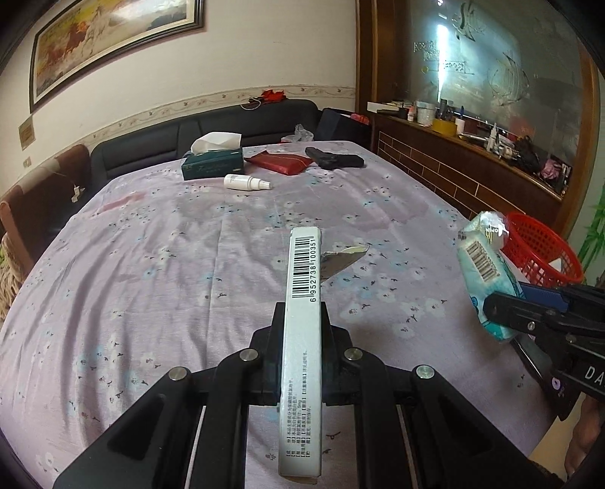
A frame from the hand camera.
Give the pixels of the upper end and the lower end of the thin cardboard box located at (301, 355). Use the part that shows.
(305, 226) and (296, 479)
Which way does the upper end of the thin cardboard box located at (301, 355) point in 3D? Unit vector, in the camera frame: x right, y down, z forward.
(0.03, -0.74, 0.67)
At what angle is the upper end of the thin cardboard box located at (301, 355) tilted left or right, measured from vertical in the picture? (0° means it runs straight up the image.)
right by 2 deg
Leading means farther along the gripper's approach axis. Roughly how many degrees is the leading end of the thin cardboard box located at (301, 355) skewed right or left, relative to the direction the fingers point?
right by 2 deg
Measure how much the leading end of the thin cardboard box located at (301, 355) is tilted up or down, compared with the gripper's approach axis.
up by 34 deg
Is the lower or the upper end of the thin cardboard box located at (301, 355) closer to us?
lower
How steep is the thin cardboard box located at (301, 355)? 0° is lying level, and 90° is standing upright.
10 deg
